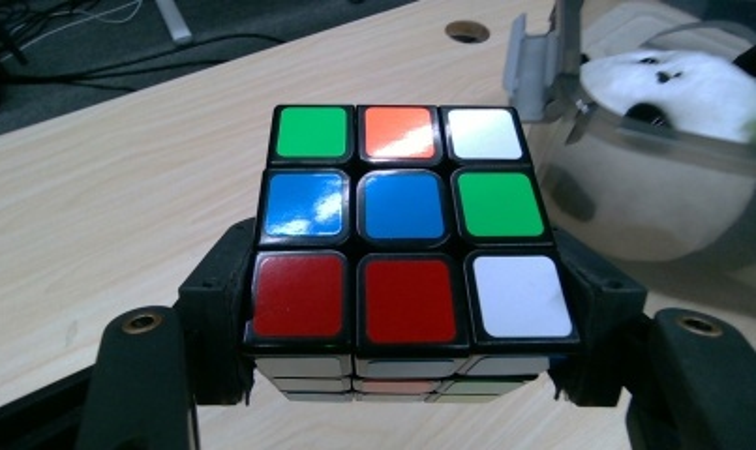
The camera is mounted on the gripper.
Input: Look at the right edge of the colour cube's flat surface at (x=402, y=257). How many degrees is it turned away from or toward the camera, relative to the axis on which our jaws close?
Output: 0 degrees
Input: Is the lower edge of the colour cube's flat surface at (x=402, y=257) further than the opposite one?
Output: no
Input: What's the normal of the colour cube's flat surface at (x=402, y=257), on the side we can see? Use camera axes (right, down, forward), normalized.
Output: (0.04, -0.51, -0.86)
